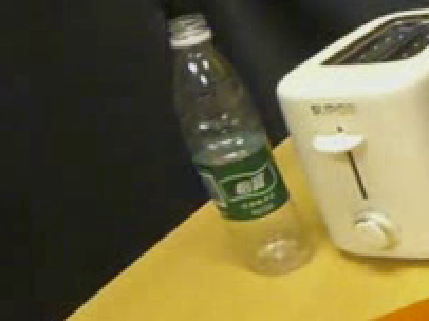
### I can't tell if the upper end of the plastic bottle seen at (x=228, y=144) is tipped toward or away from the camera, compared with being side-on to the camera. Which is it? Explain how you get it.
Ends: upper (x=183, y=14); lower (x=290, y=269)
Axis, lower to upper (right, down, forward): x=-0.34, y=-0.90, z=-0.26
Result: toward

